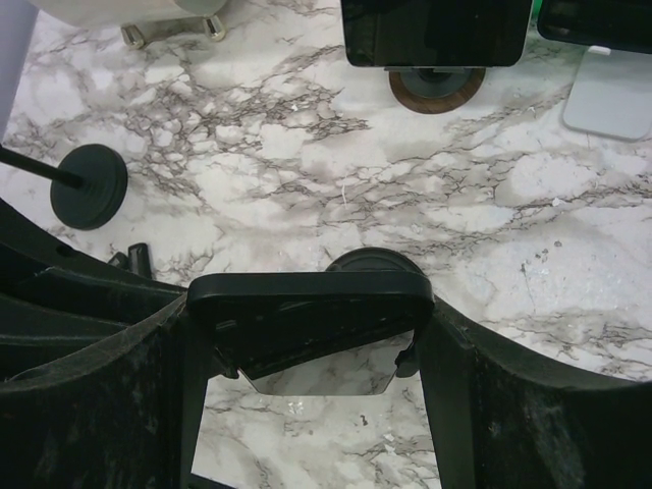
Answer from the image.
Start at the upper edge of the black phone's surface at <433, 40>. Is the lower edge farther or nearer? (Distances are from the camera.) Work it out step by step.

Normal (right, down, forward): (-0.32, 0.71, -0.63)
Result: Farther

